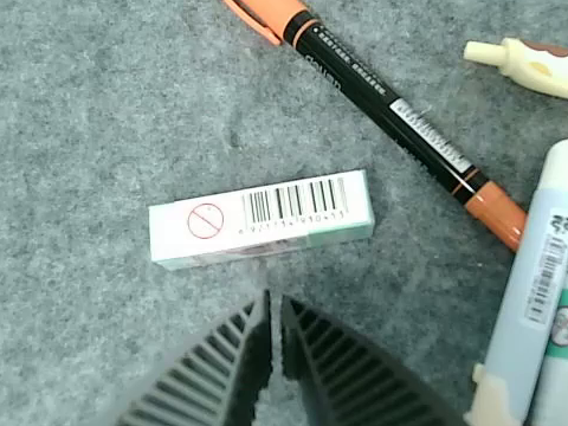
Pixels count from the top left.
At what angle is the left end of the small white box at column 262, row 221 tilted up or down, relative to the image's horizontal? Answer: 9° down.
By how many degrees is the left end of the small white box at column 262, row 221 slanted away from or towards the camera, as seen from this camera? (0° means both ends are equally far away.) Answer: 5° away.
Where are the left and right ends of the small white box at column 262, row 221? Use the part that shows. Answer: column 149, row 240 and column 371, row 204
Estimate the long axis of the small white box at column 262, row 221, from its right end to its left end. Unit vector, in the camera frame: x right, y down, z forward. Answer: (-0.99, 0.16, 0.05)
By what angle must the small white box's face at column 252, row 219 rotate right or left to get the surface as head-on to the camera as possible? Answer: Turn it 10° right.
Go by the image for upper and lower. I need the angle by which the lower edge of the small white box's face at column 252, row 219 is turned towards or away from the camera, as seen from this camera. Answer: 14° towards.
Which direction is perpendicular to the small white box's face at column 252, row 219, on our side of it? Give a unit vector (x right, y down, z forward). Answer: (-0.11, -0.26, -0.96)
